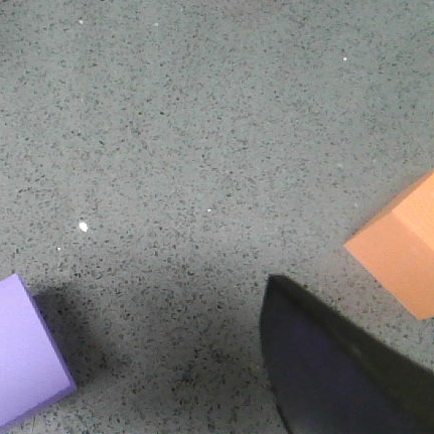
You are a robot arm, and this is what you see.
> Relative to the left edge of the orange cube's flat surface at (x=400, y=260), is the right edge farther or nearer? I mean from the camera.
nearer
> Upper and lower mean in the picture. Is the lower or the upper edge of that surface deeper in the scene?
lower
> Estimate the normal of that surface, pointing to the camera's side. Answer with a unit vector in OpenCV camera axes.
x=-0.73, y=0.58, z=-0.37
